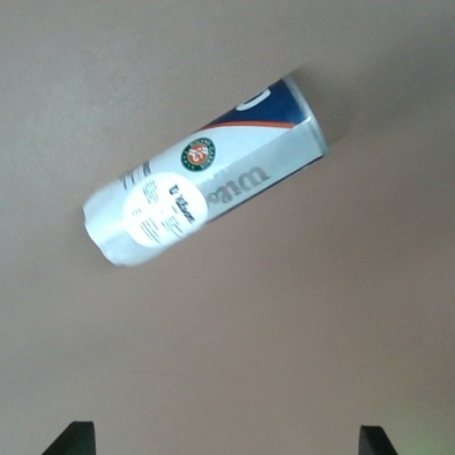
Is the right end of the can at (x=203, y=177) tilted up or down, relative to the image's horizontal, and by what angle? up by 31 degrees
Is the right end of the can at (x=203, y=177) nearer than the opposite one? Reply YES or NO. YES
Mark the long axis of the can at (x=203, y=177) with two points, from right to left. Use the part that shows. (x=312, y=112) and (x=95, y=243)
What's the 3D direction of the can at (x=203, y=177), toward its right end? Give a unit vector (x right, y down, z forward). (0.86, -0.49, -0.15)
